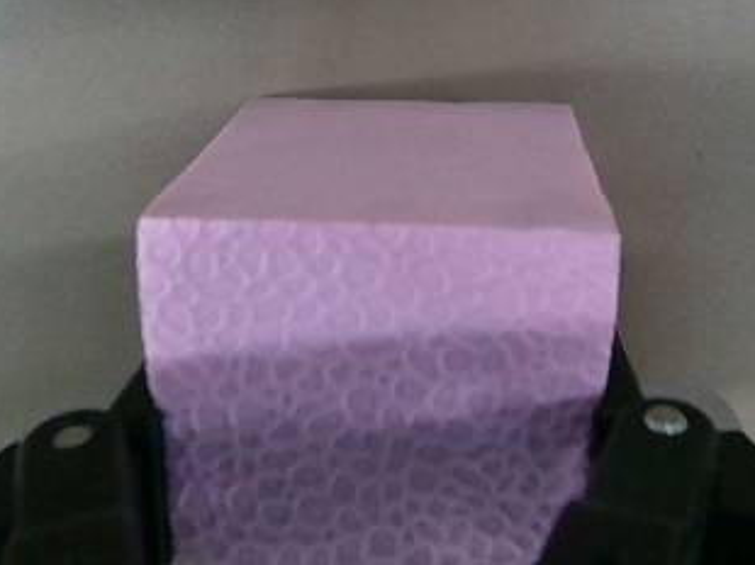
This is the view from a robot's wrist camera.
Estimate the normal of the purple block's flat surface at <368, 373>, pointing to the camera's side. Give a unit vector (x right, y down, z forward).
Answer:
x=-0.10, y=0.44, z=-0.89
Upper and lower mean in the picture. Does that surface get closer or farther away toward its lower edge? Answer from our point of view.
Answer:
Farther away.
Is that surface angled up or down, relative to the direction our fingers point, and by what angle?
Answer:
Down by 2°.
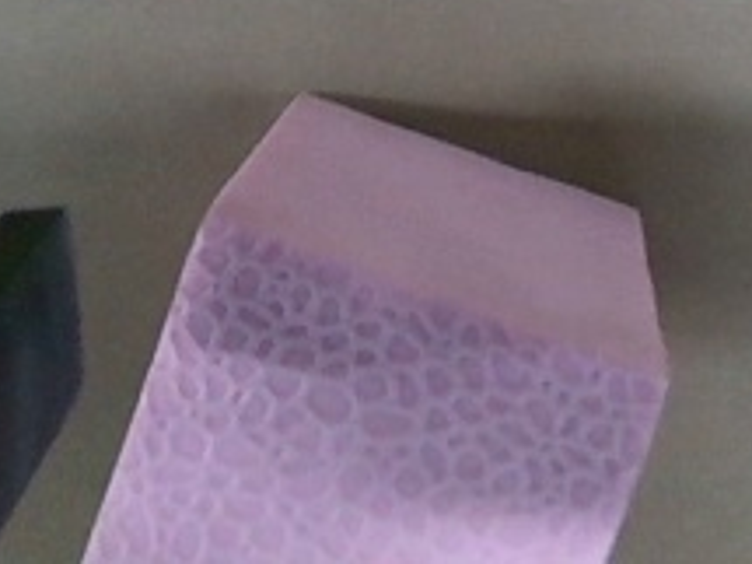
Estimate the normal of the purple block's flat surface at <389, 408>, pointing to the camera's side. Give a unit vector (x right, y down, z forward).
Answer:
x=-0.15, y=0.32, z=-0.94
